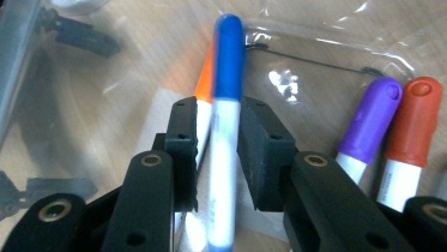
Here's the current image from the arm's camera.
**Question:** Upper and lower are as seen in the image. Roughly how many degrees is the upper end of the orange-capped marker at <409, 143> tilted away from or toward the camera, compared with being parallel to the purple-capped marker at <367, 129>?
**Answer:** Toward by 3°.

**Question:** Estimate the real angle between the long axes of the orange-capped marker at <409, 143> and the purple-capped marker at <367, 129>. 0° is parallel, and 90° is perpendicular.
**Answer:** 10°.

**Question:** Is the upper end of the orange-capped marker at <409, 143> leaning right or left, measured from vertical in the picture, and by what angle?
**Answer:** Right by 13°.

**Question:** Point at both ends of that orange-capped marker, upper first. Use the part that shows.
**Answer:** <424, 76> and <394, 209>

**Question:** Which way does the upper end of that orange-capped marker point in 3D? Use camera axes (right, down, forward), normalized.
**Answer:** x=0.25, y=-0.97, z=0.01

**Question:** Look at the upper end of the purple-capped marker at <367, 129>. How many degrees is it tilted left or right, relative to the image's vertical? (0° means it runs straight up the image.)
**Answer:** Right by 25°.

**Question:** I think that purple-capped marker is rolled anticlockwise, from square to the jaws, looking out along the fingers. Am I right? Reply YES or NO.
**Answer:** NO

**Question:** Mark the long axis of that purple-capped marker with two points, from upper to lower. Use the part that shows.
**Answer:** <390, 77> and <345, 177>

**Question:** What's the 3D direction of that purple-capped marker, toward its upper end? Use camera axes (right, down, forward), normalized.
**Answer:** x=0.41, y=-0.91, z=-0.04

